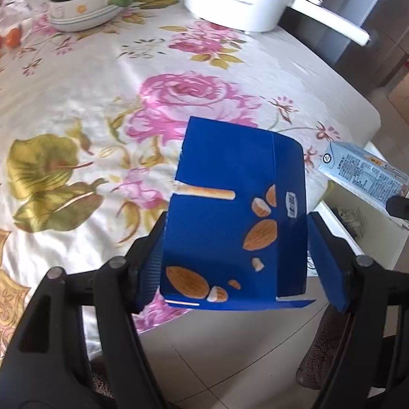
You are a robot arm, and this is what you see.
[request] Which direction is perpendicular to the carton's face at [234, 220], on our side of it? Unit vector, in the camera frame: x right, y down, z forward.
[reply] x=0.05, y=-0.32, z=-0.95
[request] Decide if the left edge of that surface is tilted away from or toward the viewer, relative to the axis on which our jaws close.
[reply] toward
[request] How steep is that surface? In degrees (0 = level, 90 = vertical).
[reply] 6 deg
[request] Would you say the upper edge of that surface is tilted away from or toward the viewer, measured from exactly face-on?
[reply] away
